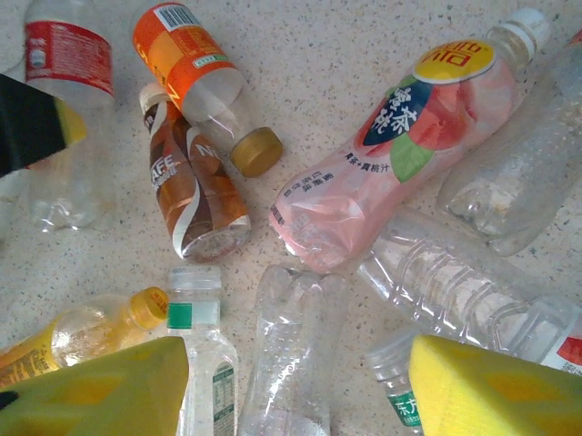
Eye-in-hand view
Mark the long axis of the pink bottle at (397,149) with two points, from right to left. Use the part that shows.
(545,17) and (286,248)
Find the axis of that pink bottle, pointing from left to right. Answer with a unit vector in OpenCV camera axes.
[0.73, -0.66, -0.15]
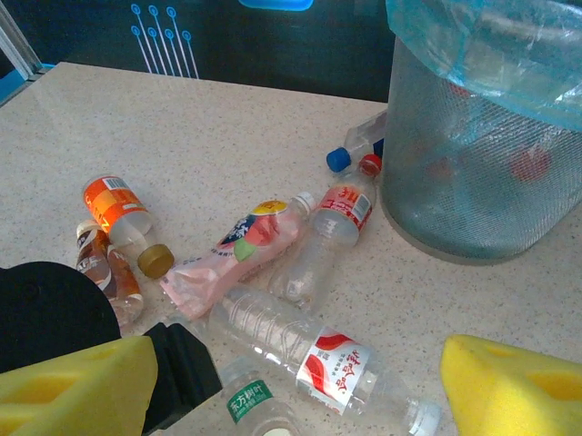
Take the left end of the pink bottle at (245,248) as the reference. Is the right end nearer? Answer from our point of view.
No
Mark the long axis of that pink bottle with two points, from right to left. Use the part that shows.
(312,196) and (175,304)
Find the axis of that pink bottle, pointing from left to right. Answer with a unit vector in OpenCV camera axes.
[0.71, -0.57, 0.41]
